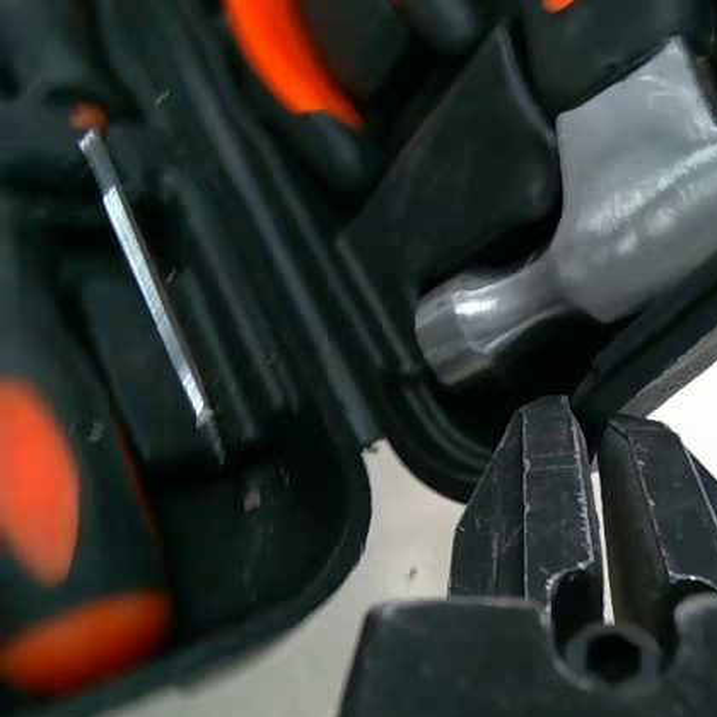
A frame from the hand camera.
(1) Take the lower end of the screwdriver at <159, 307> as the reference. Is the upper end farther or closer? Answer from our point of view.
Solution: farther
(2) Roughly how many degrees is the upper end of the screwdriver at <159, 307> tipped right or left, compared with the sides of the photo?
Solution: left by 23°
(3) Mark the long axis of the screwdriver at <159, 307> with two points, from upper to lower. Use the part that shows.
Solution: <84, 131> and <225, 460>
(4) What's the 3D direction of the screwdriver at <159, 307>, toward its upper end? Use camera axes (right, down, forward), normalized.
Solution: [-0.40, -0.80, 0.45]
